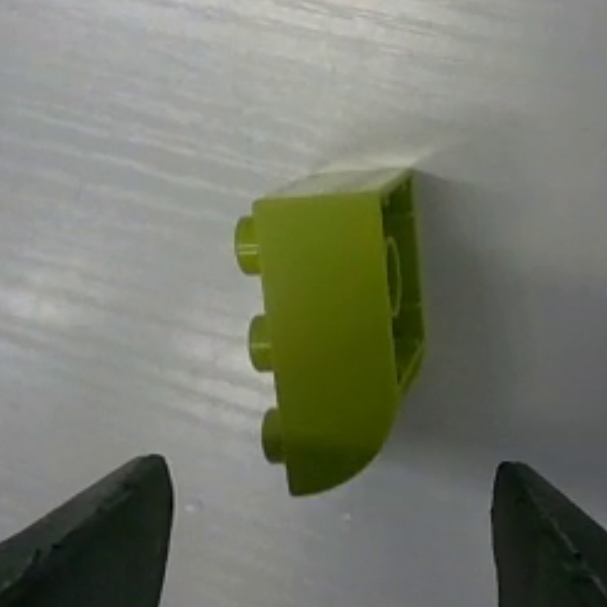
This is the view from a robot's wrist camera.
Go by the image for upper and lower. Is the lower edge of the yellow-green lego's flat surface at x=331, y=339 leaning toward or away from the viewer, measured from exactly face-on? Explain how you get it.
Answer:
Normal (right, down, forward): (-0.25, 0.18, -0.95)
Result: Away.
